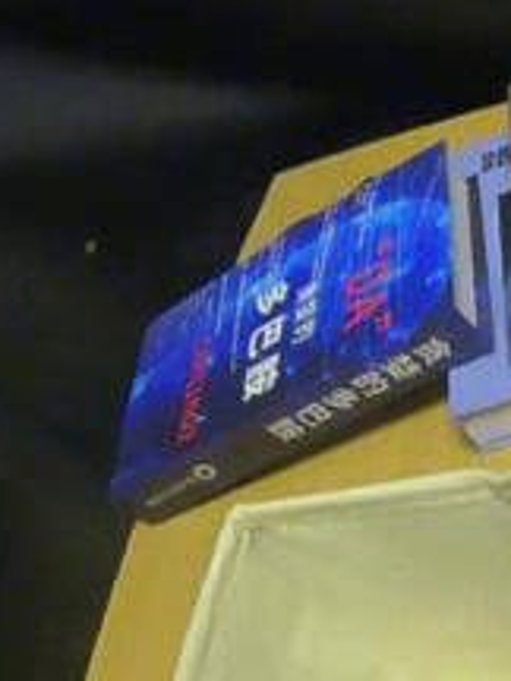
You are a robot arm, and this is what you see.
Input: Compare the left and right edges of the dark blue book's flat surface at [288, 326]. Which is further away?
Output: Left.
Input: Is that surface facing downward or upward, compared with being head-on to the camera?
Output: Up.
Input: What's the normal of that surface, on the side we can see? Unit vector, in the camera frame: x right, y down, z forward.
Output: x=-0.68, y=-0.56, z=-0.49
